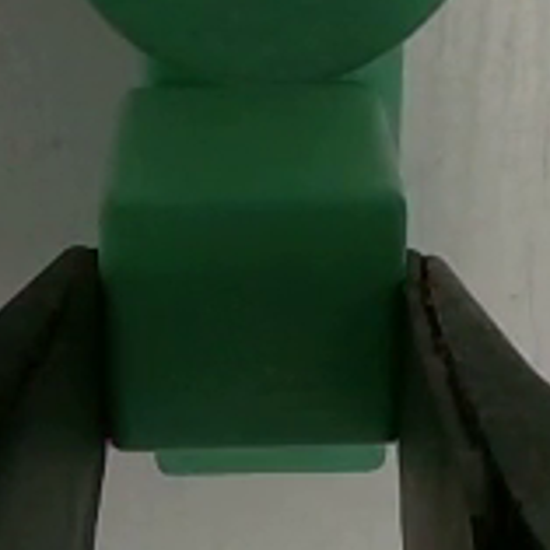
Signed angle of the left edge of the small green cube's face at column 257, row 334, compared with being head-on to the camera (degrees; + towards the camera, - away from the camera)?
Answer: 1
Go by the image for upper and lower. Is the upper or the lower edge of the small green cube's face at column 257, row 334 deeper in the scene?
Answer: the lower edge
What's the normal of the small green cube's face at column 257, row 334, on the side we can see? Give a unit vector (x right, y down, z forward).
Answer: (0.03, 0.43, -0.90)
